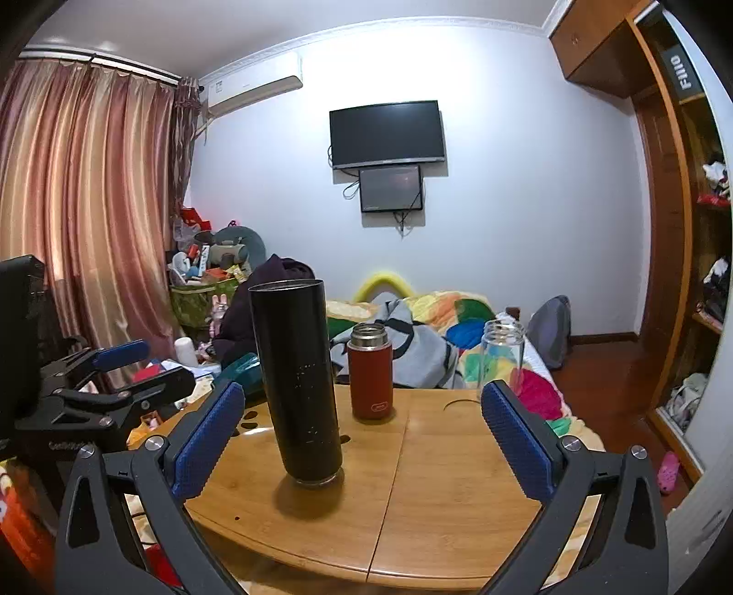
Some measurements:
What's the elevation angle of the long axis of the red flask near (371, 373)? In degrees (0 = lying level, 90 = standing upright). 85 deg
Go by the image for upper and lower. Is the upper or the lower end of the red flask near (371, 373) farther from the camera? lower
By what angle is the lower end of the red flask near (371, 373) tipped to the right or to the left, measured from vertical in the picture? right by 3 deg
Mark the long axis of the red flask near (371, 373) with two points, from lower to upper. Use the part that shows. (373, 422) and (368, 323)
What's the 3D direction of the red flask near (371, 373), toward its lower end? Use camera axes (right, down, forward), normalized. x=0.05, y=0.99, z=0.10
